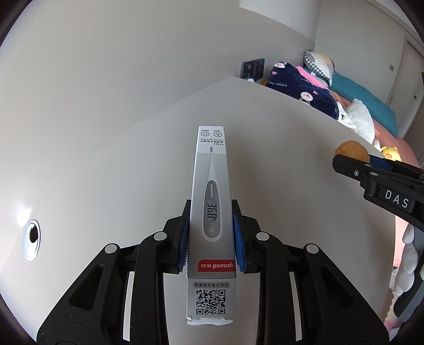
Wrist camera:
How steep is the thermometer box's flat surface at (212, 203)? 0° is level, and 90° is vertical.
3 degrees
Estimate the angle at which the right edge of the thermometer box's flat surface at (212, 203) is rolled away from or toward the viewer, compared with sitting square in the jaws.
1 degree toward the viewer
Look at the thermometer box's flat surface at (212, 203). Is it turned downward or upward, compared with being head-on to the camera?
upward
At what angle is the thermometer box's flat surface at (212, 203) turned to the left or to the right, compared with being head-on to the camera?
0 degrees
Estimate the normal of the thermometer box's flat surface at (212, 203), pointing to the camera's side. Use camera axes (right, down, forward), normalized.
(0.00, -0.65, -0.76)
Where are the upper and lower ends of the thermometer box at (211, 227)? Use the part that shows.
(213, 126) and (208, 325)
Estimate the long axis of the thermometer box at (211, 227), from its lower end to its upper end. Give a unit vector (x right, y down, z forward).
(0.02, -0.78, 0.63)
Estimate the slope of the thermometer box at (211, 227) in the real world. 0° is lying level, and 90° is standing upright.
1 degree
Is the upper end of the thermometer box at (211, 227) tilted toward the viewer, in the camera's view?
no
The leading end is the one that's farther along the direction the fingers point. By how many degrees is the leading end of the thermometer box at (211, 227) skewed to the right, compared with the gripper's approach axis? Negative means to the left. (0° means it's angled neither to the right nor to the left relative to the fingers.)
2
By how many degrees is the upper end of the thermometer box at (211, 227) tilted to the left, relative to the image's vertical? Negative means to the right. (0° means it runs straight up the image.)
-1
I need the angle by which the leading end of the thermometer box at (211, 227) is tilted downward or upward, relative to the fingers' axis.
35 degrees upward
